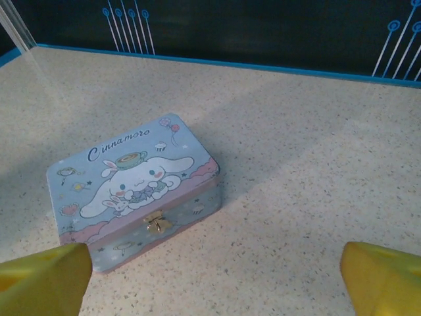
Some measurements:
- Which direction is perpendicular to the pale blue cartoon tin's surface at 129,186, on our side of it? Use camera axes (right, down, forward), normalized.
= x=-0.09, y=-0.65, z=-0.75
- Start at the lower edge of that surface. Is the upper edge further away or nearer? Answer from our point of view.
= Further away
